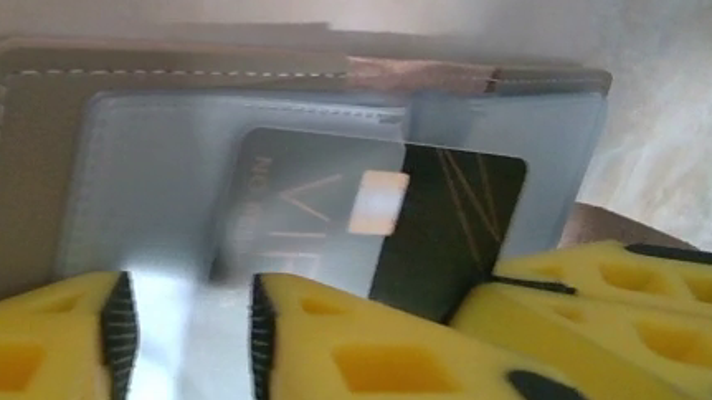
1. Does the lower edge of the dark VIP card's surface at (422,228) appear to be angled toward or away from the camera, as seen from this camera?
away
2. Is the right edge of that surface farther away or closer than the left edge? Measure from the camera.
farther away
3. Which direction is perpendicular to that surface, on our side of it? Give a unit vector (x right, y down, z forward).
[0.42, 0.43, -0.80]
